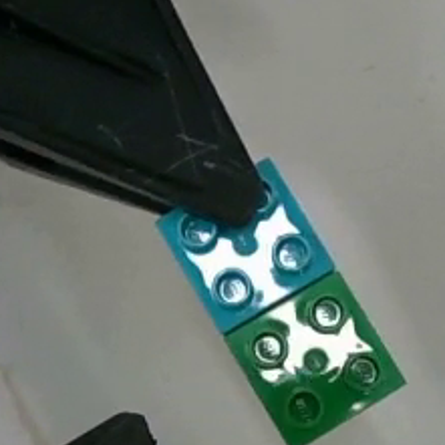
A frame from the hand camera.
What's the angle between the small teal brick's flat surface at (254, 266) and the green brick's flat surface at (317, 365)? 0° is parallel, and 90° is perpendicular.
2°

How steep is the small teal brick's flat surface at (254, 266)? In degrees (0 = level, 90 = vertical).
23°

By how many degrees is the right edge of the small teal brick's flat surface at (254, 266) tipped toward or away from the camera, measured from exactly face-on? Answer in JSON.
{"direction": "toward", "degrees": 6}

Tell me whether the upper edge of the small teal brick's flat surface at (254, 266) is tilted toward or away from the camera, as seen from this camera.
away

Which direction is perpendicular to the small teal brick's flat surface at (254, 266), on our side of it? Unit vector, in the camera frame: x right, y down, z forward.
(-0.13, -0.21, -0.97)

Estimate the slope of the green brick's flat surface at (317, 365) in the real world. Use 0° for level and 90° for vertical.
21°

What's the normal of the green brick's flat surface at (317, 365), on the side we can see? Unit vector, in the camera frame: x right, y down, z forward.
(-0.15, -0.23, -0.96)

